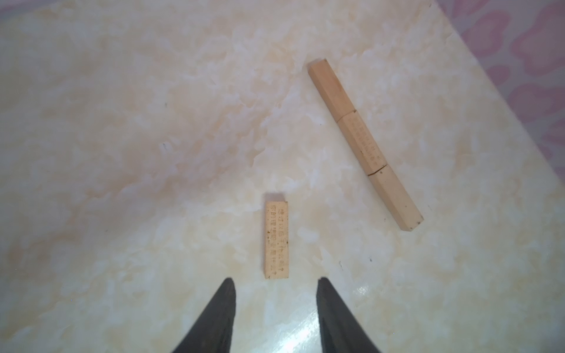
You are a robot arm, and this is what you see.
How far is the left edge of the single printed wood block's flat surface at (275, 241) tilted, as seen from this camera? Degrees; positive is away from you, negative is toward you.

-6

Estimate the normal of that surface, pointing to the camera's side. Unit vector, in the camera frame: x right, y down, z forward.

x=0.14, y=-0.18, z=-0.97

